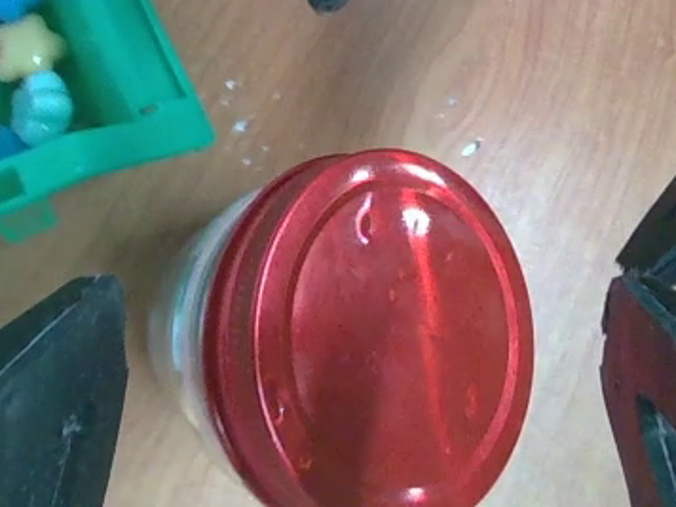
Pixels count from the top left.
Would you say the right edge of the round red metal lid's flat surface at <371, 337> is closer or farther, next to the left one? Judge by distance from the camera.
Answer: farther
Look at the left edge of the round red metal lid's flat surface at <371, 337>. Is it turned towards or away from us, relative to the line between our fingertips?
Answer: towards us
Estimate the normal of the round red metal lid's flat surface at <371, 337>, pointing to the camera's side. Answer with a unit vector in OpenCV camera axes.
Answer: (0.50, -0.09, -0.86)
